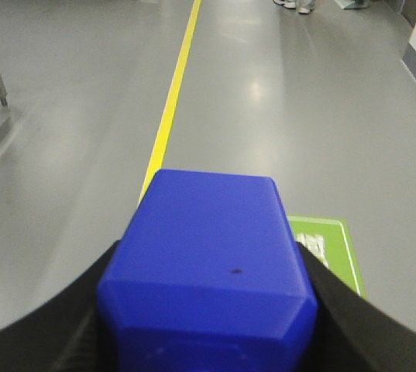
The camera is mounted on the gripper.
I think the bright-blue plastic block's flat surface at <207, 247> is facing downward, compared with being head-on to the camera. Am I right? nope
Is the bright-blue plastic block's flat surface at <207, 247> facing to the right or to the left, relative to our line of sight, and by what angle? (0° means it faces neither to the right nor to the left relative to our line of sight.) 3° right
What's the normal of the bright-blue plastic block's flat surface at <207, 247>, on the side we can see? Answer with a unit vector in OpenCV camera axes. [0.03, -0.90, -0.43]
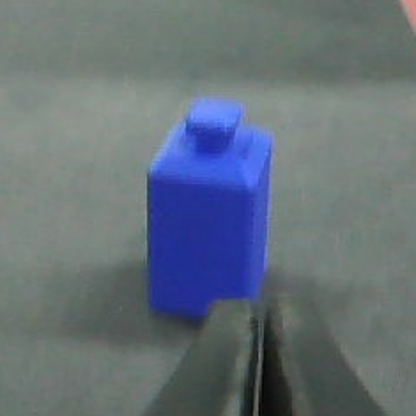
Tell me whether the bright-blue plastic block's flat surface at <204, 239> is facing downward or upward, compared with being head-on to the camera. down
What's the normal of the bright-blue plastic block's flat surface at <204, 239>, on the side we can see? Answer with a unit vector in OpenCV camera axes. [-0.22, 0.50, -0.84]
